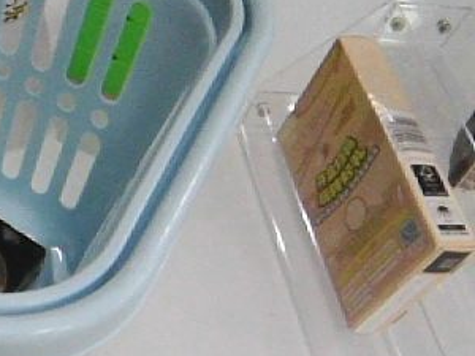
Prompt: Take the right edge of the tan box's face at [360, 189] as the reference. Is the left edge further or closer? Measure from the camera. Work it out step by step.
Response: Normal (right, down, forward): (-0.88, -0.07, -0.47)
Result: Further.

